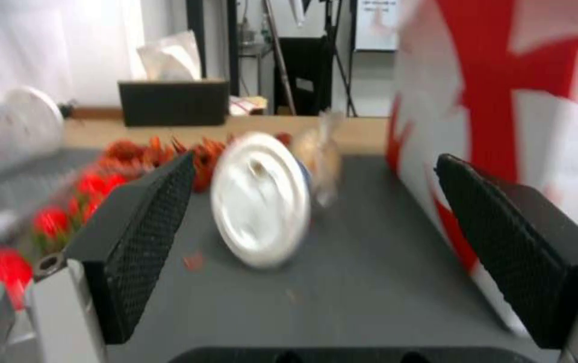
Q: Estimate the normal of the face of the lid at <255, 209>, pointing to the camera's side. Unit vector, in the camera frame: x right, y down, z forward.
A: (-0.20, 0.13, -0.97)
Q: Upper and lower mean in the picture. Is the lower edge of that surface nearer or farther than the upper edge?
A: farther
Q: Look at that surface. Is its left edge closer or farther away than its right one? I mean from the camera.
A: farther away
